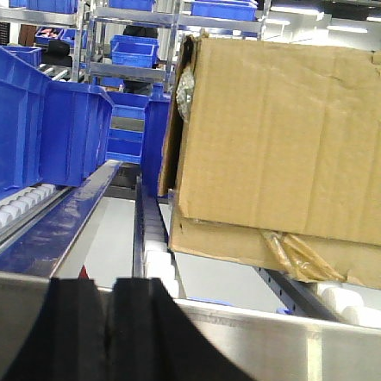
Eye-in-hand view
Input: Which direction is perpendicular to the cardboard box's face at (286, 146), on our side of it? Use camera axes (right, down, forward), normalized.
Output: [0.02, 0.08, -1.00]
